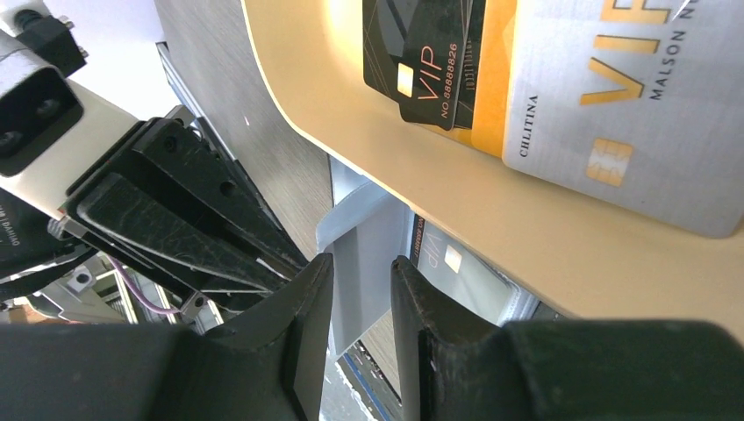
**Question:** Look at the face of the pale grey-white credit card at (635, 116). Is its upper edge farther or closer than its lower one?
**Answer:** Closer

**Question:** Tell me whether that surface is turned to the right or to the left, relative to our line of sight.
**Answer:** Left

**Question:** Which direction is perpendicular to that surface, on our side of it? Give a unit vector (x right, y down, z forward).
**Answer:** x=-0.75, y=0.43, z=-0.50

